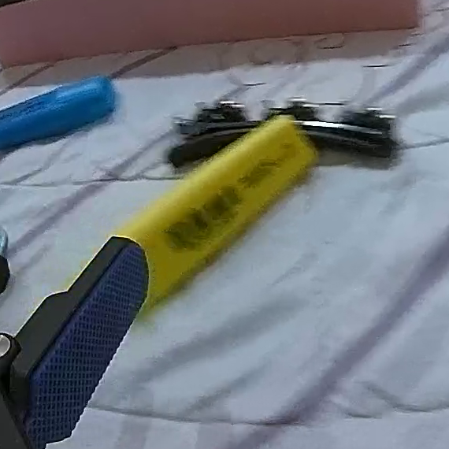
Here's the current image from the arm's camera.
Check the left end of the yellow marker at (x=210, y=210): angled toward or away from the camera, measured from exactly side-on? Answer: toward the camera
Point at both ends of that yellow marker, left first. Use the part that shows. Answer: (x=120, y=292) and (x=301, y=128)
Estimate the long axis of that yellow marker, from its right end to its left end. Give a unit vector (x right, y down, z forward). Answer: [-0.73, 0.67, -0.15]
